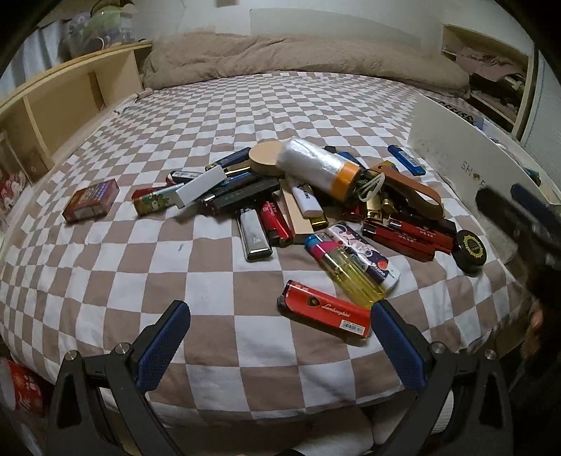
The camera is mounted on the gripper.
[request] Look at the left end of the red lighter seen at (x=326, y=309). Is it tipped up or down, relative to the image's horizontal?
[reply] Up
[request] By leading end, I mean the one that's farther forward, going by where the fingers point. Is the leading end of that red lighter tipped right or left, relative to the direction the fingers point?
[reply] Left
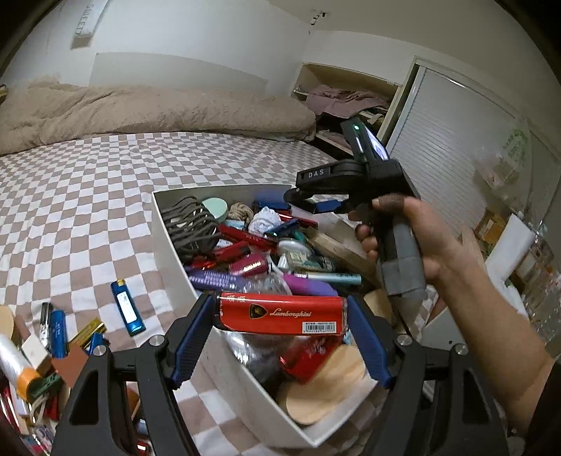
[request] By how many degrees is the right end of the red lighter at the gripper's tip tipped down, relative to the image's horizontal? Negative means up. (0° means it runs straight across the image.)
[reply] 3
